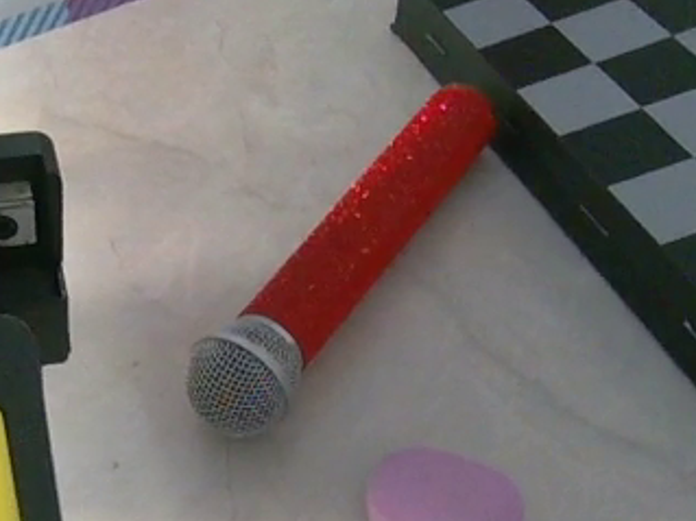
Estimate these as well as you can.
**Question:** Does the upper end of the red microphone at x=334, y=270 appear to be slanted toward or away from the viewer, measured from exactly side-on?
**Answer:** Away.

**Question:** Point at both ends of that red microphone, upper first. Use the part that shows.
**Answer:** x=482, y=94 and x=206, y=422

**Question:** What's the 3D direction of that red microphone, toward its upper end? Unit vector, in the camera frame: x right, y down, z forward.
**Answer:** (0.47, -0.57, 0.67)

